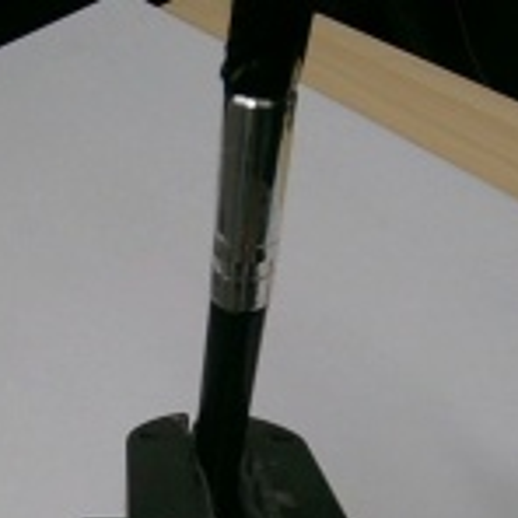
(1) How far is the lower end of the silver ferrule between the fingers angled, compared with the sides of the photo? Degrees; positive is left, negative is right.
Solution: 5
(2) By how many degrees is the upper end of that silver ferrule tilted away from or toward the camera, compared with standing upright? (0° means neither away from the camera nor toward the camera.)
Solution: Away by 11 deg
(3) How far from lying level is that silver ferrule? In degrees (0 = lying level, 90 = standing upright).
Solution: 76 deg
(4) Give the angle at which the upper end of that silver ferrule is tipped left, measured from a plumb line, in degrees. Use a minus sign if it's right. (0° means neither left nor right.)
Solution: -8
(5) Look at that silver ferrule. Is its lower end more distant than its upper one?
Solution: Yes
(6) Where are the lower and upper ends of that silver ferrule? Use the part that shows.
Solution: column 243, row 311 and column 262, row 97
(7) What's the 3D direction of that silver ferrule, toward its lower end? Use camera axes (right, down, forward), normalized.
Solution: [-0.08, 0.87, 0.48]
